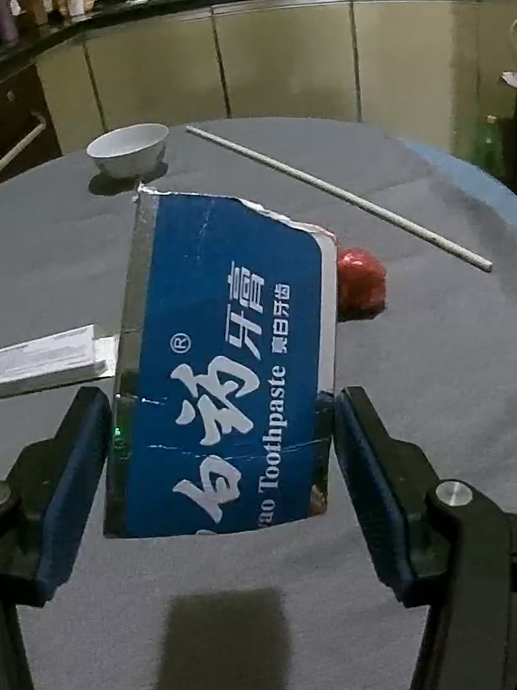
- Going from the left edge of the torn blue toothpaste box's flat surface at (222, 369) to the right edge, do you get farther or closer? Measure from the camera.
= Farther.
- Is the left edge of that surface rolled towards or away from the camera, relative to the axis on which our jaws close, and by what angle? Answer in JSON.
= {"direction": "towards", "degrees": 10}
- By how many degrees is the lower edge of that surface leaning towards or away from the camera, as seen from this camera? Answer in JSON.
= {"direction": "towards", "degrees": 5}
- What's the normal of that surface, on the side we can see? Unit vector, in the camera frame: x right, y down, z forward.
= [0.27, -0.13, -0.95]
